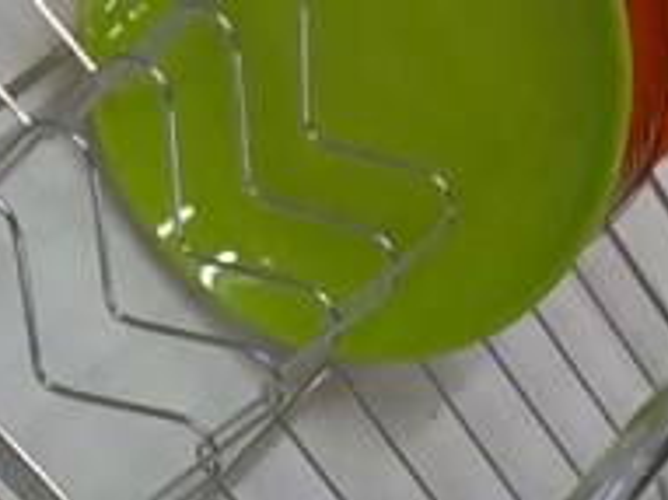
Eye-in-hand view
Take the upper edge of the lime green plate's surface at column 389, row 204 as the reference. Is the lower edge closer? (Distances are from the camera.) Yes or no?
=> No
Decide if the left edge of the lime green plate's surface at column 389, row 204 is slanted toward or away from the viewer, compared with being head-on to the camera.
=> Away
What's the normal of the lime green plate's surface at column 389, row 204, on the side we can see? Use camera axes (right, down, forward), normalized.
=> [-0.25, 0.29, -0.92]
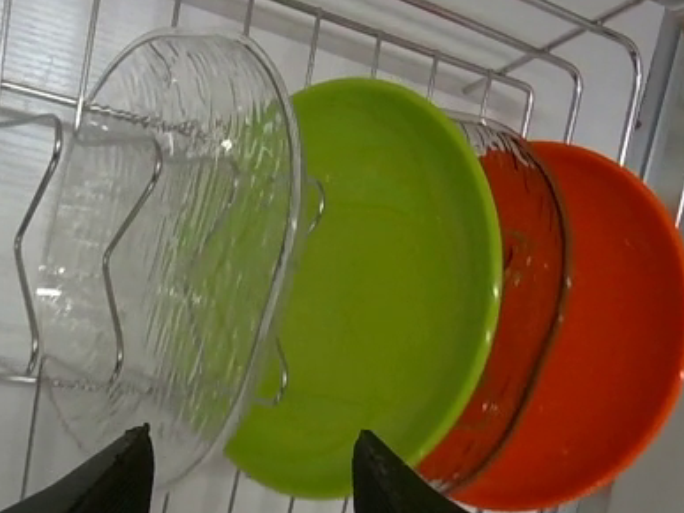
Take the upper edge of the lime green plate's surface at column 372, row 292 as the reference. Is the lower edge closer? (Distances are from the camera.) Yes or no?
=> Yes
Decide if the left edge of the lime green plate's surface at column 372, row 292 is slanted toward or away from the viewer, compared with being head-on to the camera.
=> Away
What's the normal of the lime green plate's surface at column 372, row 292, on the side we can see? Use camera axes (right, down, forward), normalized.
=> [-0.59, -0.17, -0.79]
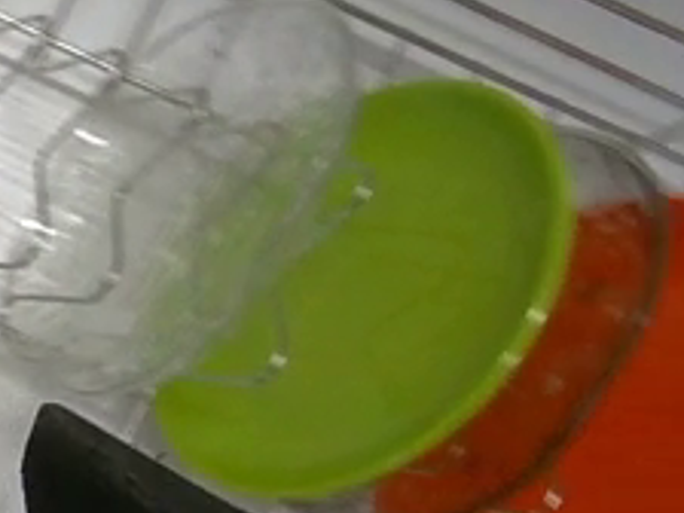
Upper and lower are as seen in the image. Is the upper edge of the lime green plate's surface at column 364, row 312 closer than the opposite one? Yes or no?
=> No
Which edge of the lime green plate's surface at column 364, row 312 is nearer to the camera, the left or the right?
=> Right
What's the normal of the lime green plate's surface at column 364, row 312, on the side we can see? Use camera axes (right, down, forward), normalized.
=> [-0.57, -0.48, -0.67]
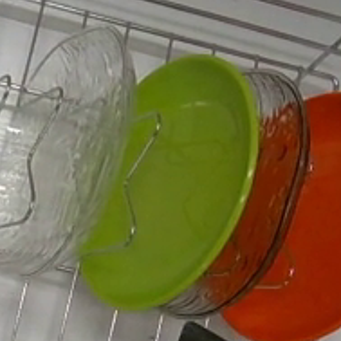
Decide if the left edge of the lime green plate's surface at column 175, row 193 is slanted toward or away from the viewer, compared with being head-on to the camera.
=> Away
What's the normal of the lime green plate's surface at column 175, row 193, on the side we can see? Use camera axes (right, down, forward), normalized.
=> [-0.71, -0.34, -0.61]
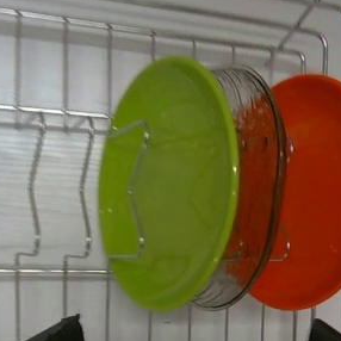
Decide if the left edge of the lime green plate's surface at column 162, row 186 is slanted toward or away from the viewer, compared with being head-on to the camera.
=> Away
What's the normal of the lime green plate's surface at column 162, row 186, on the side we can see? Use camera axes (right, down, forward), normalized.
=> [-0.80, -0.12, -0.59]
